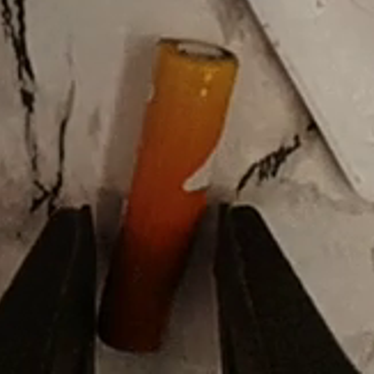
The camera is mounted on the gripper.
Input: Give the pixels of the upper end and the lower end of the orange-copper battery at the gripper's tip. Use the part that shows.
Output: x=202, y=43 and x=126, y=351
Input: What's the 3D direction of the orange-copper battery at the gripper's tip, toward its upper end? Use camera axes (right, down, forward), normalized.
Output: (0.21, -0.87, -0.45)
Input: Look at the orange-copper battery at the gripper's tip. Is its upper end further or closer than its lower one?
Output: closer
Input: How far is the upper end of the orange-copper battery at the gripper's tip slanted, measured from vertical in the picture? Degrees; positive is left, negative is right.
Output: -14
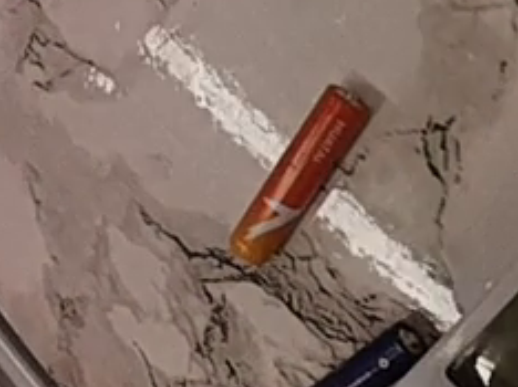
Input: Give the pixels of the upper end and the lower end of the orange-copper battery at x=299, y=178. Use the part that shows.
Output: x=356, y=97 and x=242, y=260
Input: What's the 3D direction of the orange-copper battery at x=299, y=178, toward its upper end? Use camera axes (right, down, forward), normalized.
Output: (0.52, -0.76, -0.38)
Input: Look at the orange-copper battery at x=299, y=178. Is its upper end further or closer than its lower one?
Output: closer
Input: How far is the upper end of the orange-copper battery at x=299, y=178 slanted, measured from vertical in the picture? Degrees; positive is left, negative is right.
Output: -35
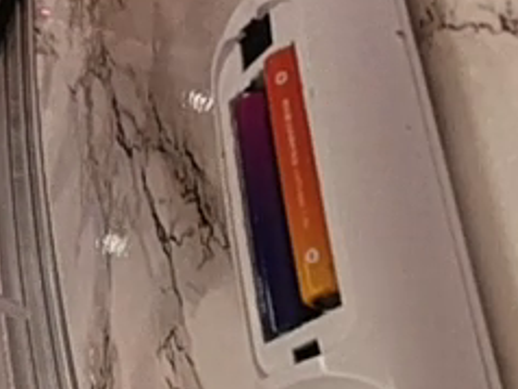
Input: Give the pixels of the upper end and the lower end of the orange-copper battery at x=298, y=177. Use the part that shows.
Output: x=277, y=48 and x=322, y=306
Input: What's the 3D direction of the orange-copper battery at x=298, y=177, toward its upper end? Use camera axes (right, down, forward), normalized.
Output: (-0.14, -0.92, 0.37)
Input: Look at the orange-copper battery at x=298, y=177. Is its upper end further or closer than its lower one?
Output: further
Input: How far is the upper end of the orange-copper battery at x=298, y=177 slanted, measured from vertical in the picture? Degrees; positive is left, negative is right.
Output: 10
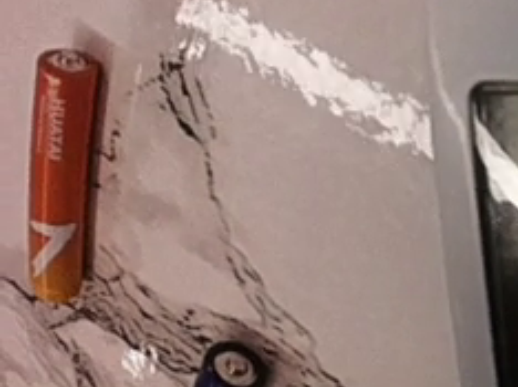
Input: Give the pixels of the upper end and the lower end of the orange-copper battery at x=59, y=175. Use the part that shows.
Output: x=71, y=49 and x=56, y=302
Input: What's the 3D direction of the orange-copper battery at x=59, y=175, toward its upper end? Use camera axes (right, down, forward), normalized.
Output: (0.18, -0.85, -0.49)
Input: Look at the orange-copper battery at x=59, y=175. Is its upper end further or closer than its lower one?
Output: closer
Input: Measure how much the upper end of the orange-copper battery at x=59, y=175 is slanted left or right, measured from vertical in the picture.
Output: right by 3 degrees
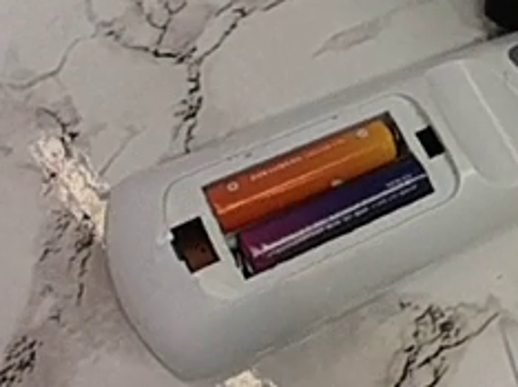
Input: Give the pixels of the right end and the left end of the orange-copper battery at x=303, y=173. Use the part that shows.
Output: x=393, y=134 and x=213, y=213
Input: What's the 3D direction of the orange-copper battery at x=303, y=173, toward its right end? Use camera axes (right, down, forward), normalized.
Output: (0.91, -0.40, 0.11)
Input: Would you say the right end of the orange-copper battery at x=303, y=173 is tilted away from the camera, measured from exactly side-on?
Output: yep
